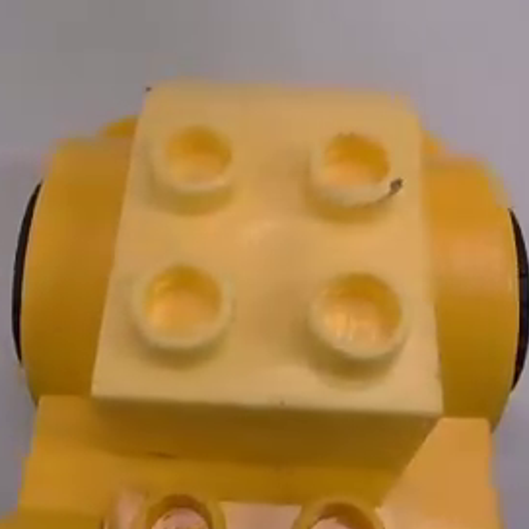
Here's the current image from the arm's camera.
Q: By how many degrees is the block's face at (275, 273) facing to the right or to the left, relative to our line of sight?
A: 2 deg right
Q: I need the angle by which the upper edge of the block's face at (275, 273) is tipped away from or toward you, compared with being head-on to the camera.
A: 23 deg away
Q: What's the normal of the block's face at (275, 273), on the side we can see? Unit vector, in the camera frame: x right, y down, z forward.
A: [0.02, -0.40, -0.92]
